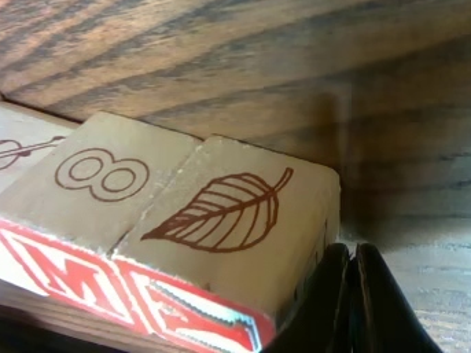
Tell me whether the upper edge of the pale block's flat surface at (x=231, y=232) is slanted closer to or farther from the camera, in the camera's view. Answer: Farther.
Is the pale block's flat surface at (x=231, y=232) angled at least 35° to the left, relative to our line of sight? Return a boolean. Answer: False
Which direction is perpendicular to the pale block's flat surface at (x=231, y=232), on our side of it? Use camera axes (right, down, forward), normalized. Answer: x=-0.19, y=-0.60, z=-0.77
